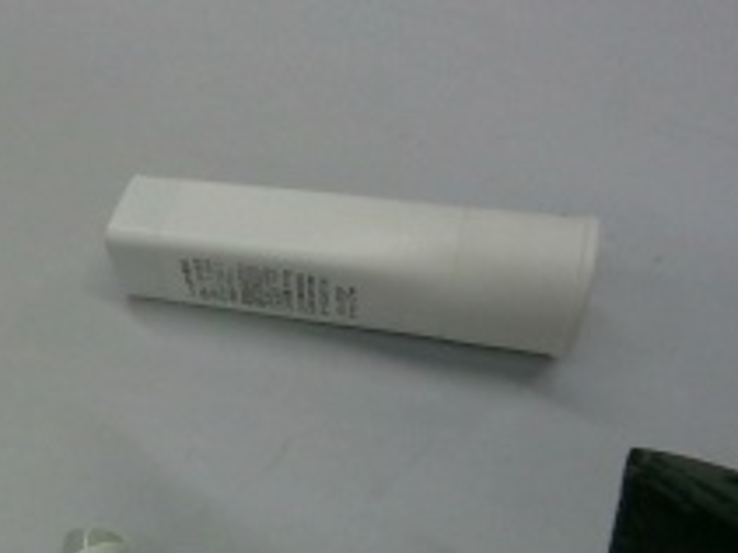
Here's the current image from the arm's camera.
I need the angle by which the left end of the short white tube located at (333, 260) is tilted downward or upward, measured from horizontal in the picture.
7 deg up
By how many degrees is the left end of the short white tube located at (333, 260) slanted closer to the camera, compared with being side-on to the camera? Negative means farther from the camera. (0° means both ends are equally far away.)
-12
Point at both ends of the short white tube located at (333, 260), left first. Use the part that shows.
(107, 232) and (586, 292)
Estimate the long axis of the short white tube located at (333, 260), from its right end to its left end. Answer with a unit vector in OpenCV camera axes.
(-0.98, -0.15, 0.15)
